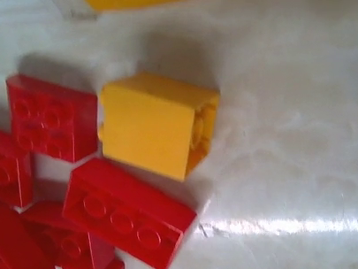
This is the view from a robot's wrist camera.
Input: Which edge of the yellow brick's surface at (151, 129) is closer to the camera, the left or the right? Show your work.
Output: Normal (right, down, forward): x=-0.40, y=0.28, z=-0.87
Result: Right.
